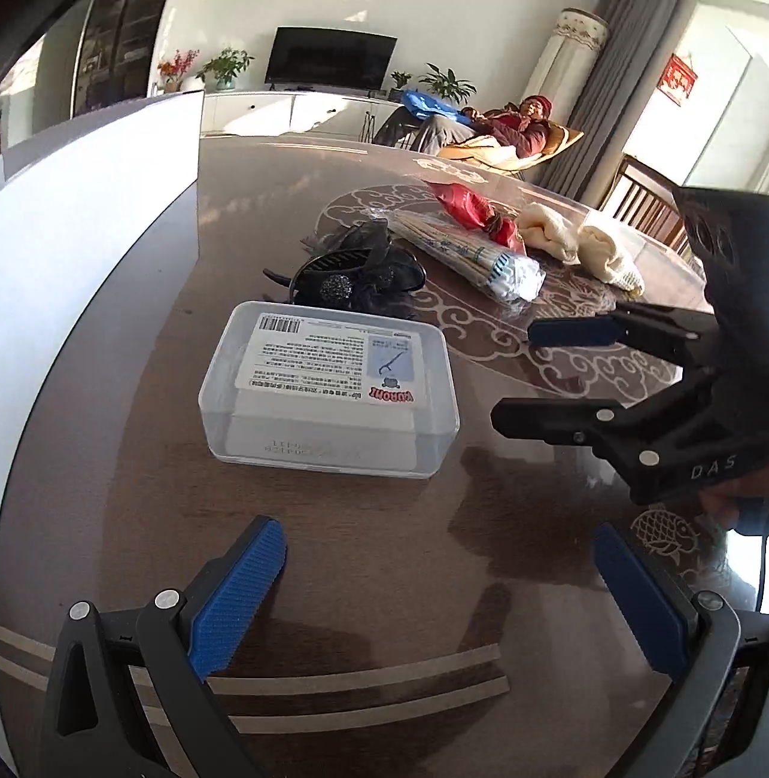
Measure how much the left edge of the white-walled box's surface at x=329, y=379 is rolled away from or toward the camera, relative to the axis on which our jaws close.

16 degrees toward

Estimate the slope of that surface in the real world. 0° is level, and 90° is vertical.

3 degrees

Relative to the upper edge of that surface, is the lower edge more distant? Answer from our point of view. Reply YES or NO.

NO

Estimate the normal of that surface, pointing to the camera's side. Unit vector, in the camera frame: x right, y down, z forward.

(0.17, -0.61, -0.77)

